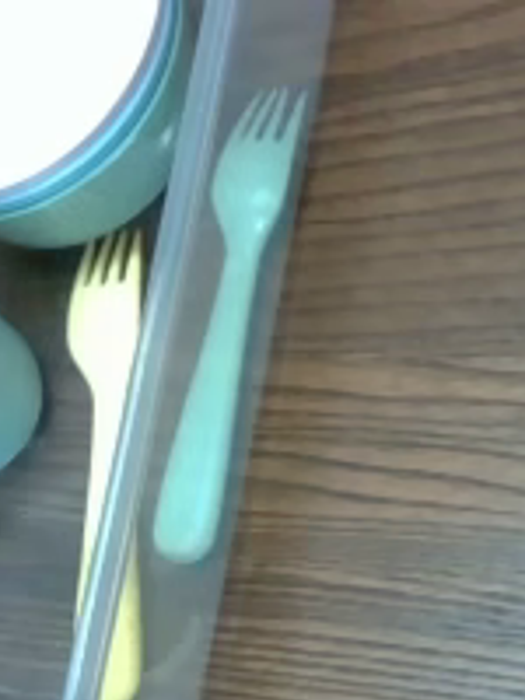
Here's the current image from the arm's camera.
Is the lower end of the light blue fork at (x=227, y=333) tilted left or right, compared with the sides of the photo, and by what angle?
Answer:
11° left
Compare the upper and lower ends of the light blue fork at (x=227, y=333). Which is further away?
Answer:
The upper end
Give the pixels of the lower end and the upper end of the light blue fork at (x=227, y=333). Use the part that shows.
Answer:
(x=182, y=563) and (x=276, y=84)
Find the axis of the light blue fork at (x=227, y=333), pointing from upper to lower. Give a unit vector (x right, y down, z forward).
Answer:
(-0.20, 0.95, -0.23)
